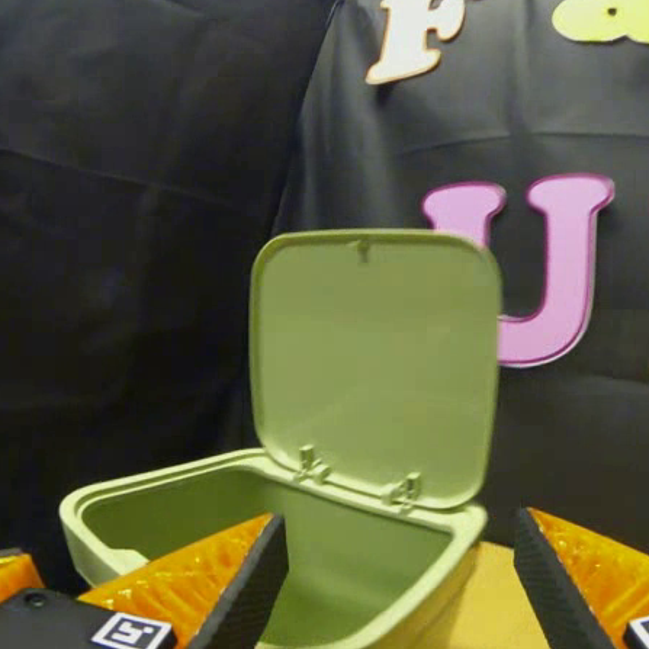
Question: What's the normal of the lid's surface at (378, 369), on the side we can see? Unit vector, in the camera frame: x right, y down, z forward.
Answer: x=-0.55, y=0.08, z=-0.83

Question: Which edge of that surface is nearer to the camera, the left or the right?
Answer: Right.

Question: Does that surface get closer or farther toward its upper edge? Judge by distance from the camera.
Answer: Closer.

